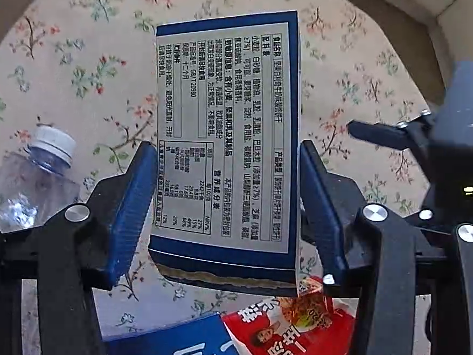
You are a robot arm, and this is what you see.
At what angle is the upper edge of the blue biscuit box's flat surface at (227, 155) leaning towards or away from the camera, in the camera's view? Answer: towards the camera by 1 degree
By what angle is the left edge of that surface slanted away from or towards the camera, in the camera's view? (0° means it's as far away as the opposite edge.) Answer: away from the camera by 16 degrees
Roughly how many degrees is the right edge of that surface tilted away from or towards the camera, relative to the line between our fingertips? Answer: towards the camera by 17 degrees
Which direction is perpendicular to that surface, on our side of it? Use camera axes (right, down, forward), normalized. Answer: x=-0.25, y=0.08, z=-0.97
